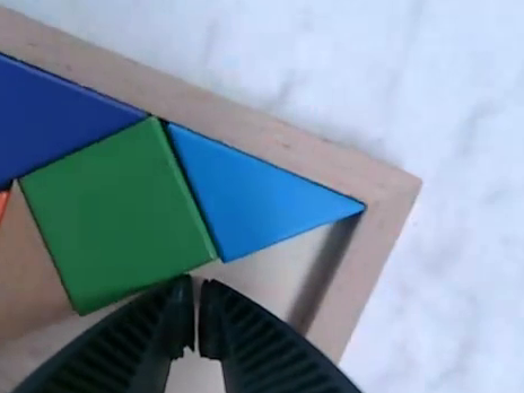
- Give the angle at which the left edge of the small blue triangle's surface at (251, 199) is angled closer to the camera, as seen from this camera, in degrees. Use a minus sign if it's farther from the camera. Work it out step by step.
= Normal (right, down, forward): [0.06, 0.09, -0.99]
Result: 2
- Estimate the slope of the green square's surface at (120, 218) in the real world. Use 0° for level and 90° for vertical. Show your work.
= Normal (right, down, forward): [0.02, 0.10, -0.99]
Up: [0.05, 0.07, -1.00]
Result: 3 degrees
